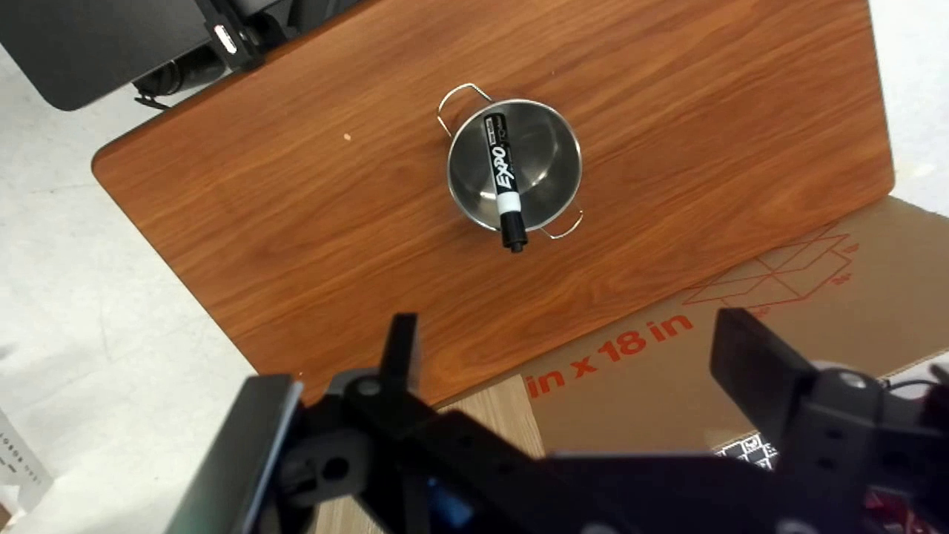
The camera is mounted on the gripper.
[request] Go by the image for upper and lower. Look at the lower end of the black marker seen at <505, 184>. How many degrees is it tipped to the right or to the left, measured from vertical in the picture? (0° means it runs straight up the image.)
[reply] right by 10°
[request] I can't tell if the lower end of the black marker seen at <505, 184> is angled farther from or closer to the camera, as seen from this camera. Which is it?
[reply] closer
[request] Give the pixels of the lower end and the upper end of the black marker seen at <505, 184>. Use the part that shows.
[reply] <517, 252> and <492, 113>
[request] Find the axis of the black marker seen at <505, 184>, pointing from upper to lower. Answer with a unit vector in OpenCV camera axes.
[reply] (0.16, 0.97, -0.19)
